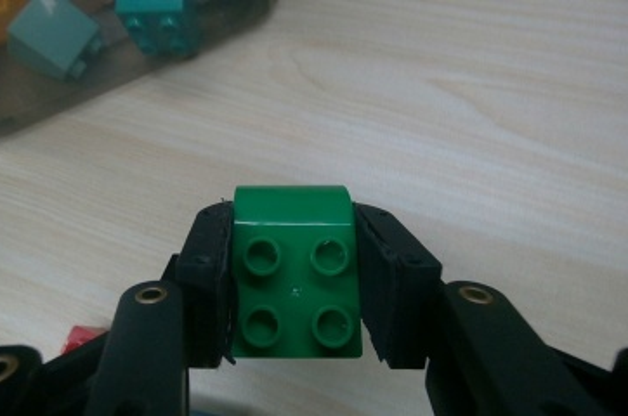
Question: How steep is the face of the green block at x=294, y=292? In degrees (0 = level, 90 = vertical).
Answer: 13 degrees.

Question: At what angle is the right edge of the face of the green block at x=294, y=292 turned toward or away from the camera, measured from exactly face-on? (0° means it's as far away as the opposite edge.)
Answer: 3 degrees away from the camera.

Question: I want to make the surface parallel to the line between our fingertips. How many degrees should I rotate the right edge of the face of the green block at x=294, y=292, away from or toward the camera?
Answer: Turn it 3 degrees away from the camera.

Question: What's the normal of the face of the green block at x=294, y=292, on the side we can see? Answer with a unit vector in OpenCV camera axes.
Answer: [0.10, -0.13, -0.99]

